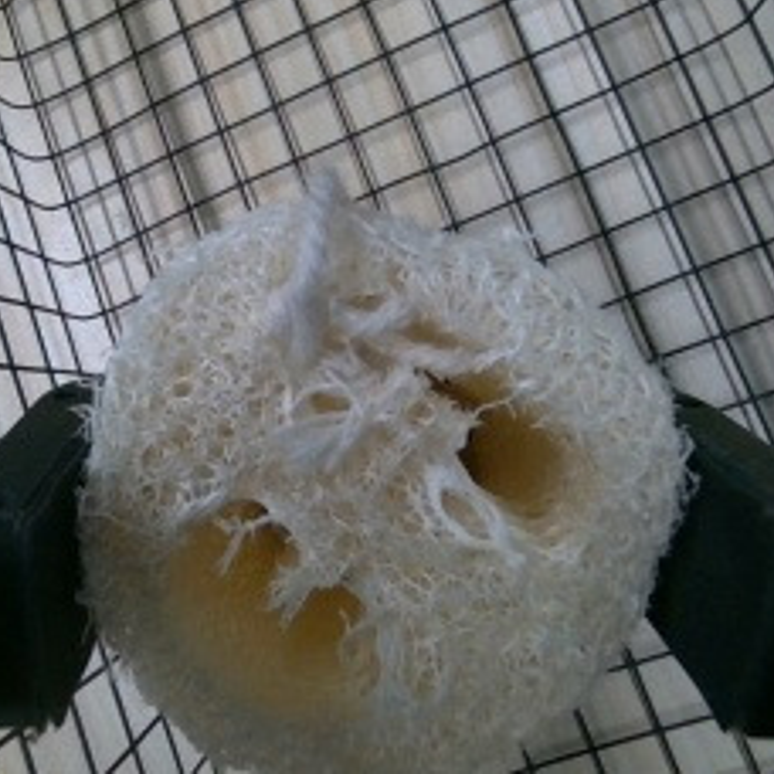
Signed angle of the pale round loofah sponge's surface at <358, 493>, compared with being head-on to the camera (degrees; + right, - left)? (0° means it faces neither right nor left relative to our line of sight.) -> 2
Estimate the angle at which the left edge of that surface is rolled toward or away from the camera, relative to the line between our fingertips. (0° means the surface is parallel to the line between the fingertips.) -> 4° away
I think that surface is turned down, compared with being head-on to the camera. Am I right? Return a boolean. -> True
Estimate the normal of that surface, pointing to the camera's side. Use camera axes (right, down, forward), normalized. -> x=0.07, y=0.19, z=-0.98
